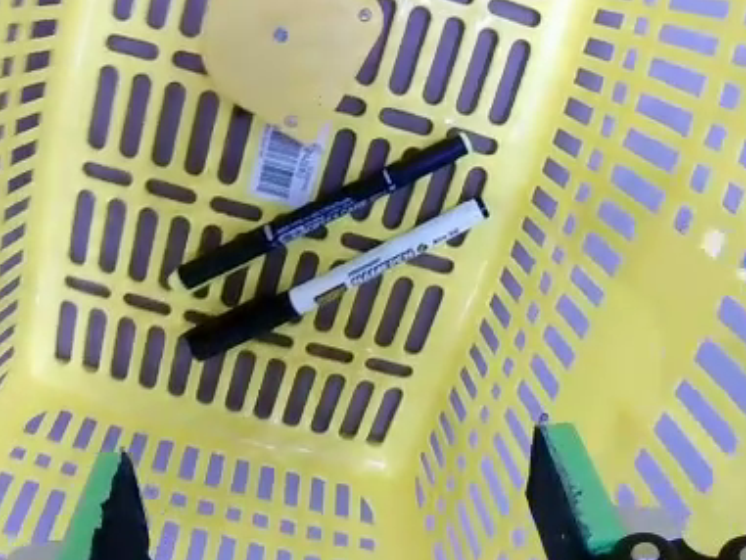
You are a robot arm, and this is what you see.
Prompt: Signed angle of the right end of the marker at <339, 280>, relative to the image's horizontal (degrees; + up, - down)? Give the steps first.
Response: Ends: right <486, 209>; left <191, 349>
Result: 25

